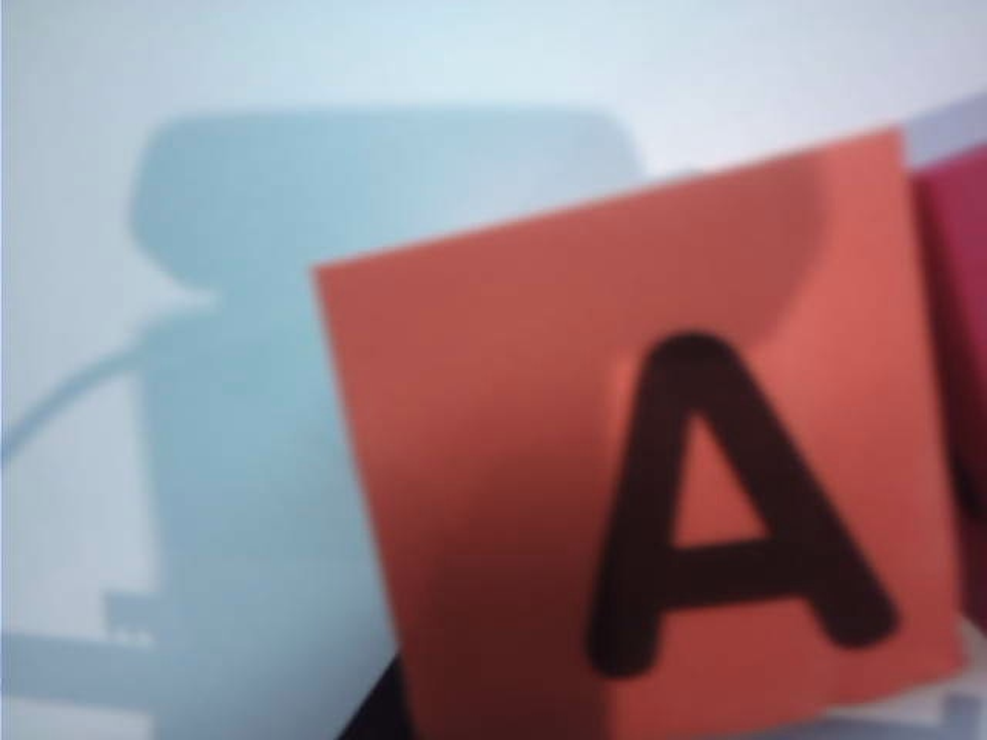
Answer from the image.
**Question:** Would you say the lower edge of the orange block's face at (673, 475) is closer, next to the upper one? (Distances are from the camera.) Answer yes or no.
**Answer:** no

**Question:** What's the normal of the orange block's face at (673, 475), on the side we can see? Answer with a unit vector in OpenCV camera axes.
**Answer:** (-0.09, 0.17, -0.98)

